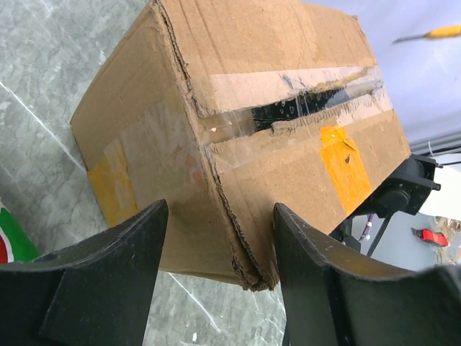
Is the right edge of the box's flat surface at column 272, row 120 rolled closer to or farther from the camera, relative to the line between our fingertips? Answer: Farther
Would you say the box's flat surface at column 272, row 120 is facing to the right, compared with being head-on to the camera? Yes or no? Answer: Yes
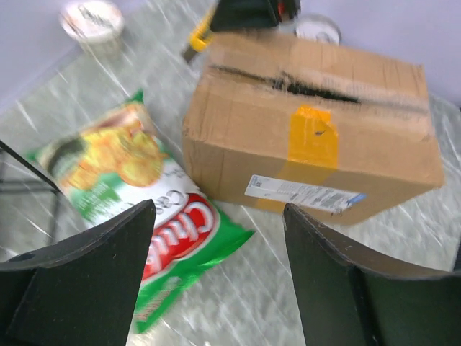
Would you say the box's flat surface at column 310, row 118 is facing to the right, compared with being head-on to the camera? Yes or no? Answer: Yes
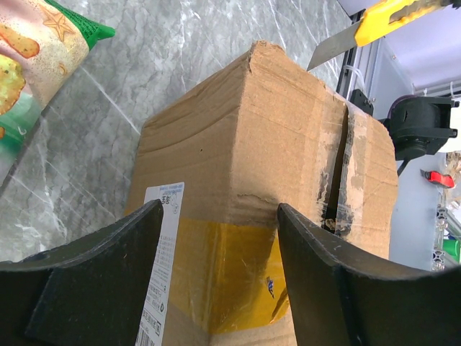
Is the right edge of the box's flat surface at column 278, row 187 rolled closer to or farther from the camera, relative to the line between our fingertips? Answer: Farther
